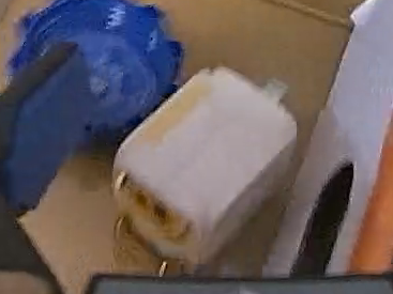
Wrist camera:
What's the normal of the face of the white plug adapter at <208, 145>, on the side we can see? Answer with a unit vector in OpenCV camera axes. [0.05, -0.41, -0.91]
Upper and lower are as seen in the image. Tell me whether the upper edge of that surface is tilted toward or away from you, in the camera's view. Away.
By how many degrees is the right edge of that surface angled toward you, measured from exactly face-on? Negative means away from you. -4
